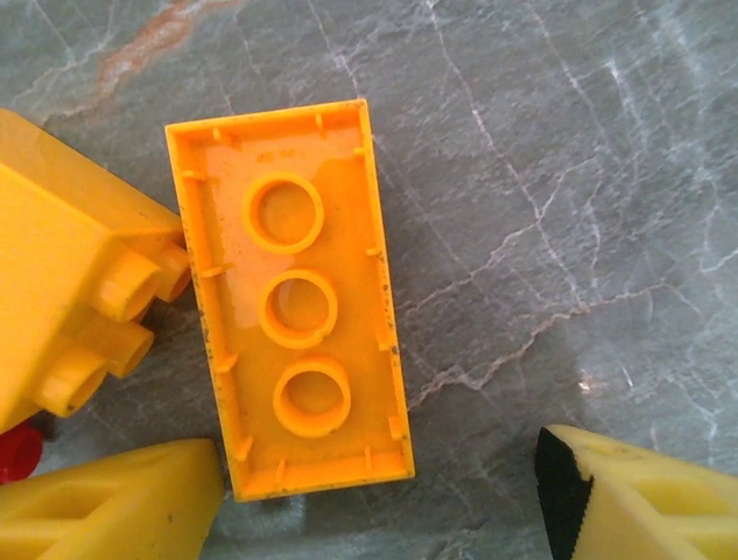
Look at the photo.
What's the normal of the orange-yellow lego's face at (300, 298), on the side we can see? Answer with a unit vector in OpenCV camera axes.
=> (0.05, 0.12, -0.99)
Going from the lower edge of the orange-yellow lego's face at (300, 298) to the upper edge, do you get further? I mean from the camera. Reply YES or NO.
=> NO
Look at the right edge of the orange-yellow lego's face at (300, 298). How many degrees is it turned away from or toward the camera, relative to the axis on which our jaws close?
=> Away from the camera by 4 degrees.
